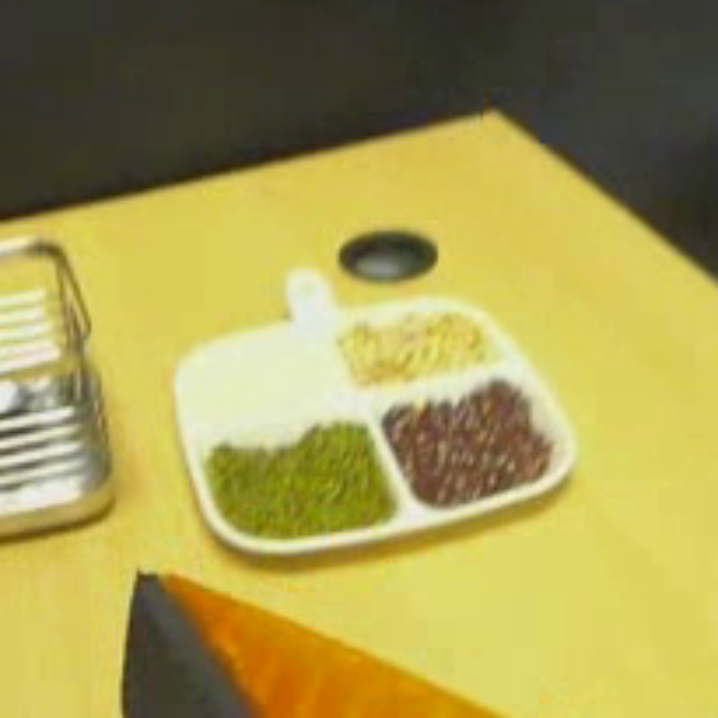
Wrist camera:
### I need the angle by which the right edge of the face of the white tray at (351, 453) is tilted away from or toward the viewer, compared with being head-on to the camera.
3 deg toward

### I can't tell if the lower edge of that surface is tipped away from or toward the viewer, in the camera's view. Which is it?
Toward

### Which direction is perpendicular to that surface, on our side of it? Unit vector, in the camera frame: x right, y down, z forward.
x=-0.05, y=-0.78, z=-0.62

